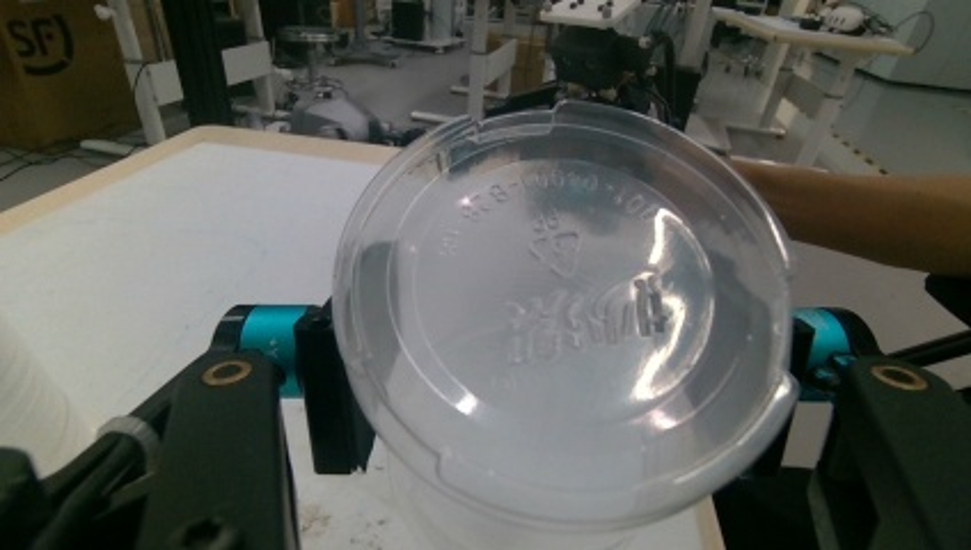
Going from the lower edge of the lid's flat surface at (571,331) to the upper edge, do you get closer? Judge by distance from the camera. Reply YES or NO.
NO
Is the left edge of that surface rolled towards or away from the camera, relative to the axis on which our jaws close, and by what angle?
Away by 2 degrees.
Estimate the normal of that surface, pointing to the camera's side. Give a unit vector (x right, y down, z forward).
(-0.04, -0.42, -0.91)
